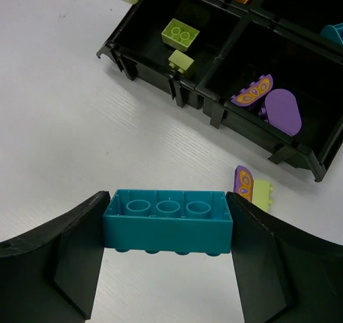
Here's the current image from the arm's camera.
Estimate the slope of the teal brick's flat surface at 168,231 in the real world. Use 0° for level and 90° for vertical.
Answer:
33°.
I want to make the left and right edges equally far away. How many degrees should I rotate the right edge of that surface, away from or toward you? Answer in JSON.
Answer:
{"turn": "away", "degrees": 5}
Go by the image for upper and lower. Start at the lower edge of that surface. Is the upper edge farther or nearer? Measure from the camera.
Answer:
Nearer.
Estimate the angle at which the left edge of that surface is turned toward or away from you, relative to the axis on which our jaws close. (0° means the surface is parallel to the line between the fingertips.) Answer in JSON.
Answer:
{"direction": "away", "degrees": 4}
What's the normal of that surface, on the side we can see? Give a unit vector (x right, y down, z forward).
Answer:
[-0.07, 0.34, -0.94]
